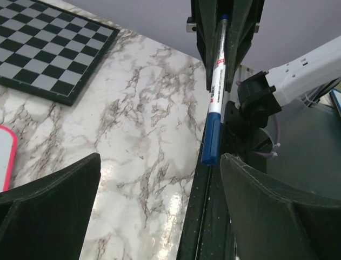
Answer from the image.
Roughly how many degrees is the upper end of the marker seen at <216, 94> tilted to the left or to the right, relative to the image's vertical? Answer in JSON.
{"direction": "right", "degrees": 6}
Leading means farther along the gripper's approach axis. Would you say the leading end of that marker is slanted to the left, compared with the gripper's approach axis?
No
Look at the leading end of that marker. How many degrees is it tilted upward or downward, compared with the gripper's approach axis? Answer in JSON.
{"direction": "up", "degrees": 26}
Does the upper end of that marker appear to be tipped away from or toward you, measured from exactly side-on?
Away
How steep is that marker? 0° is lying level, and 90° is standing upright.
24°
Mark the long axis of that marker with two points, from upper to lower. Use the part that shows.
<224, 14> and <209, 165>
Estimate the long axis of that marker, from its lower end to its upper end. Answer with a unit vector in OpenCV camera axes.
[0.15, -0.96, 0.25]
